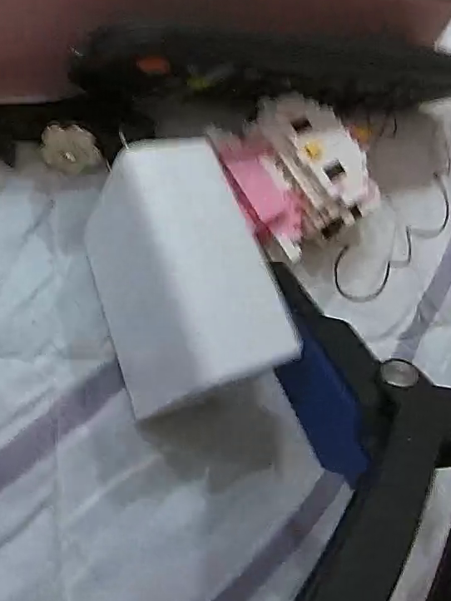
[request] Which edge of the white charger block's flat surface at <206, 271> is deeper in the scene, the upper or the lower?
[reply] the upper edge
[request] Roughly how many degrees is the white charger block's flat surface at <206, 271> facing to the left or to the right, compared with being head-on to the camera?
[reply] to the right by 27°
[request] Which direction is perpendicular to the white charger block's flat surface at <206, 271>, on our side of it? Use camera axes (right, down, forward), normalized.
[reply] (0.46, -0.31, -0.83)
